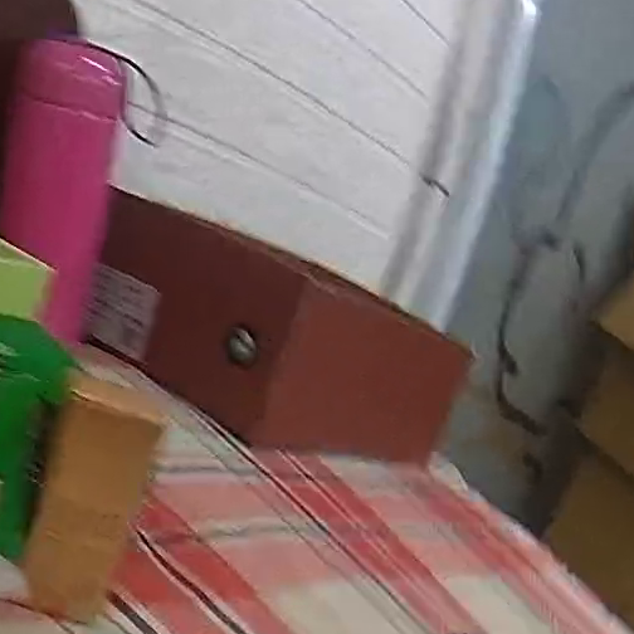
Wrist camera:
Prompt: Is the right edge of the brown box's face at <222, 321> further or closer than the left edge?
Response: Closer

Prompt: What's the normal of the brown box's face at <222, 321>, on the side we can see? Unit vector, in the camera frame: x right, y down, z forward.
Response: [-0.48, -0.12, -0.87]

